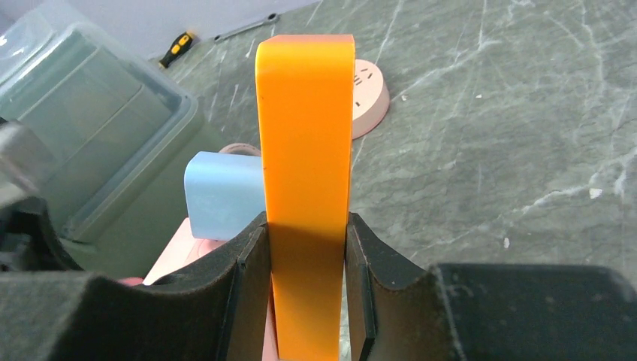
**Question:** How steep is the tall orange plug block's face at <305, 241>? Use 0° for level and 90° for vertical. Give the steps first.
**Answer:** Normal (right, down, forward): [-0.07, 0.47, -0.88]
Up: [-0.40, -0.49, -0.78]
Result: 61°

